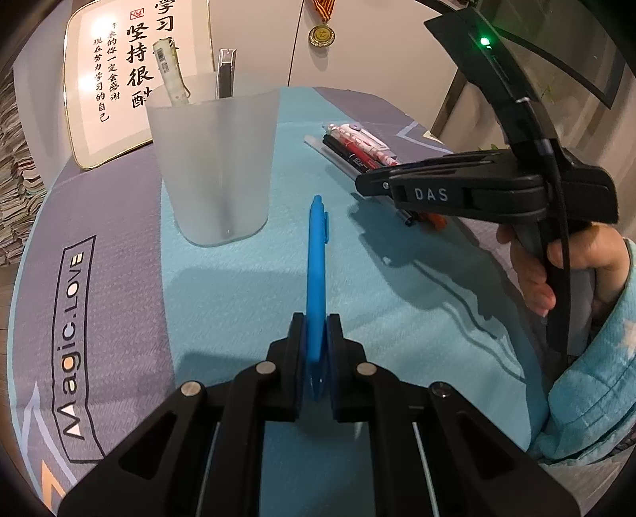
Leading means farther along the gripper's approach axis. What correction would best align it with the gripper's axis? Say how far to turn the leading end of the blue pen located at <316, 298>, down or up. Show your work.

Ends: upper <318, 195>; lower <314, 399>
Axis, lower to upper (right, down, forward): [0.02, -0.83, 0.55]
Fingers: [-0.01, -0.26, 0.97]
Result: turn it down by 41°

